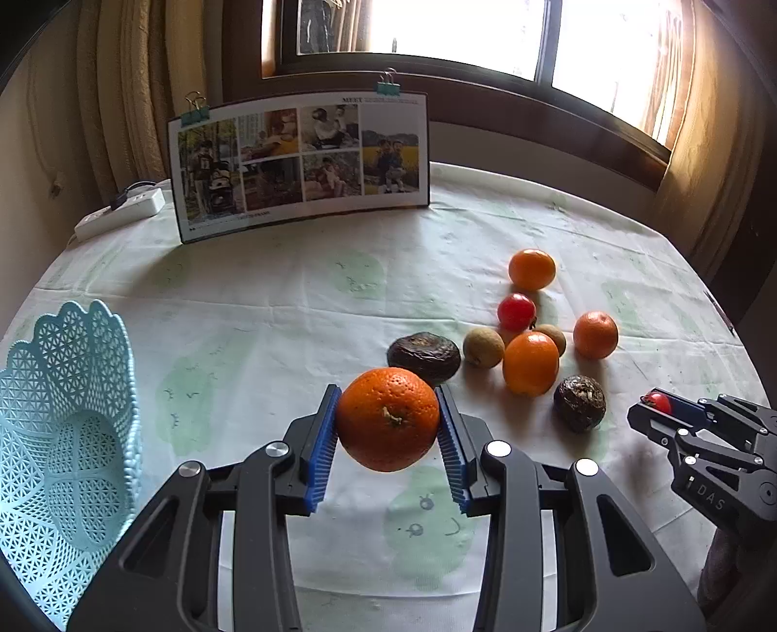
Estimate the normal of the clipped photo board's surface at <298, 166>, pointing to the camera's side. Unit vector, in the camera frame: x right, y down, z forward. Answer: [0.32, 0.45, -0.83]
